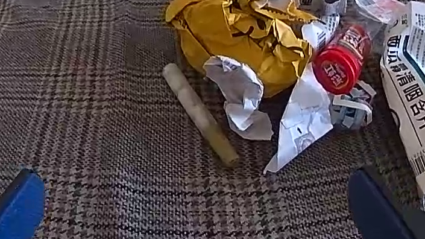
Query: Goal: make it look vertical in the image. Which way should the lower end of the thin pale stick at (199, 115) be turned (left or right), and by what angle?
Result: Turn it left by 35°
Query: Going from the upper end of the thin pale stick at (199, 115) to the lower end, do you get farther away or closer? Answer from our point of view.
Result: Closer
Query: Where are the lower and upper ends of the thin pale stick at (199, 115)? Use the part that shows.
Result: (234, 165) and (165, 65)
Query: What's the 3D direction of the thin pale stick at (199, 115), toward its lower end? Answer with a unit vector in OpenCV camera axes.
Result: (0.48, 0.68, -0.55)
